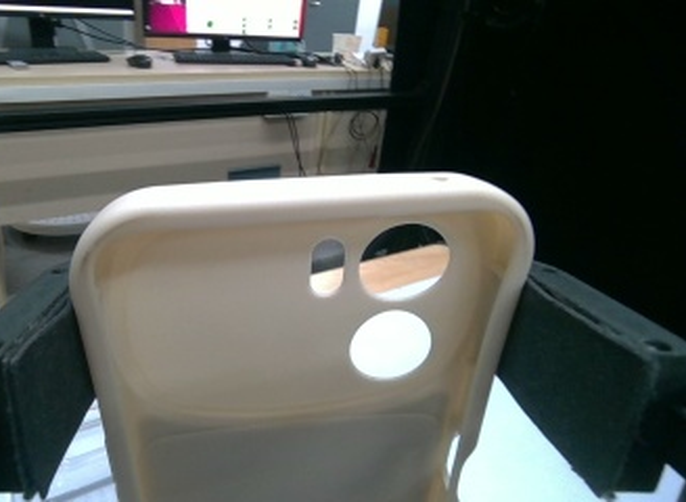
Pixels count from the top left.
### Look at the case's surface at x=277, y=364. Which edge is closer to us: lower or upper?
The upper edge

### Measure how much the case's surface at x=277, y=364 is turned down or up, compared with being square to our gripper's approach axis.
5° down

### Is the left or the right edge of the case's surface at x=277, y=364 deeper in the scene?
The right edge

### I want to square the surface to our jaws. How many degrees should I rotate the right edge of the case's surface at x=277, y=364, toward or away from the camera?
Turn it 6° toward the camera

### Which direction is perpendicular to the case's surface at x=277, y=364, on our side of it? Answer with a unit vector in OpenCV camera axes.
[0.28, 0.38, -0.88]

